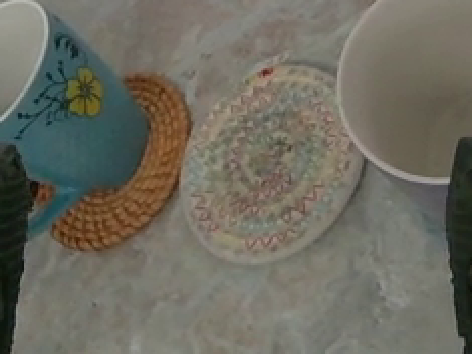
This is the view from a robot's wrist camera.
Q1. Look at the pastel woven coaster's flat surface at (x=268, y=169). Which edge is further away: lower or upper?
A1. upper

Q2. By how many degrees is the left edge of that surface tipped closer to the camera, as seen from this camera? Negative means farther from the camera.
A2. -32

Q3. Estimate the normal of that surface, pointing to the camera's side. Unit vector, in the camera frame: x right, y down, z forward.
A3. (-0.52, -0.37, -0.77)

